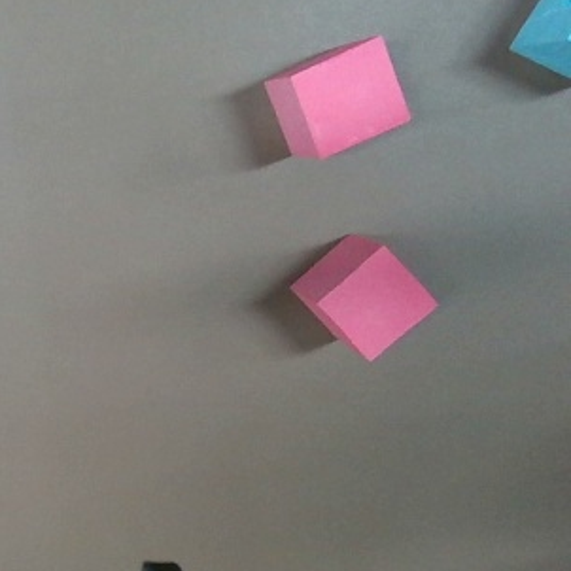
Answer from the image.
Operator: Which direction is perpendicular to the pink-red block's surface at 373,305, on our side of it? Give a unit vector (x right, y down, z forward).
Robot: (0.29, 0.17, -0.94)
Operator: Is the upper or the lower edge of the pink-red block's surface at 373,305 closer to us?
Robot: the upper edge
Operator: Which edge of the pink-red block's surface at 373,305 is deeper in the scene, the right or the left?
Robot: the right edge
